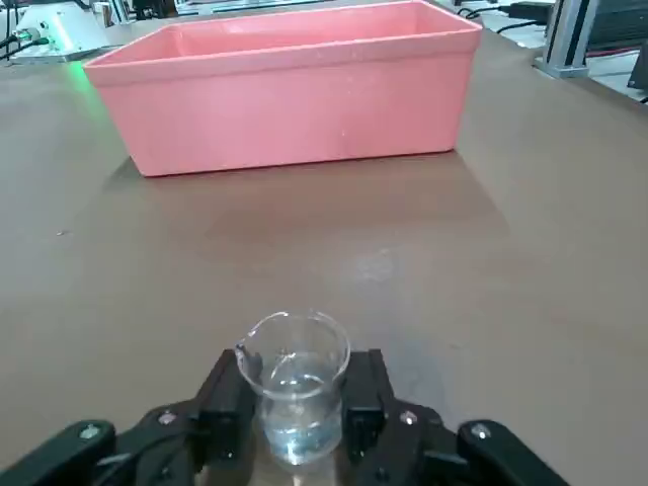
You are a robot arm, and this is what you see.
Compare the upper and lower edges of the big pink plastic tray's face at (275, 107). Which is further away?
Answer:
The lower edge.
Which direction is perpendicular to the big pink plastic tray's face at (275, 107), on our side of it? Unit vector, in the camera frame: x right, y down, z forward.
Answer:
x=0.02, y=0.67, z=-0.74
